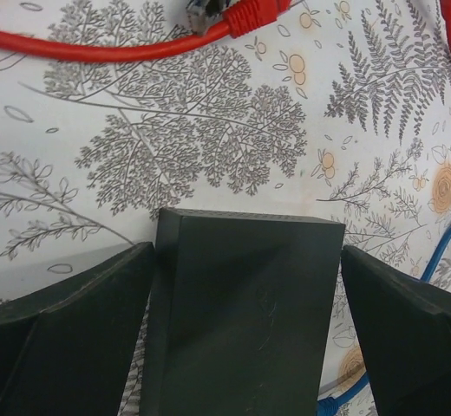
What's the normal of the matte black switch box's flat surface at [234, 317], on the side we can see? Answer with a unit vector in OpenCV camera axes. (0.49, 0.14, -0.86)
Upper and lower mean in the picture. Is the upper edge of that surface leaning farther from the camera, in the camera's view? no
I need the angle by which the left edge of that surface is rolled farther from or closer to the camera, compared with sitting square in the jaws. closer by 34 deg
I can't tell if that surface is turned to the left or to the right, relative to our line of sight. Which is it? right
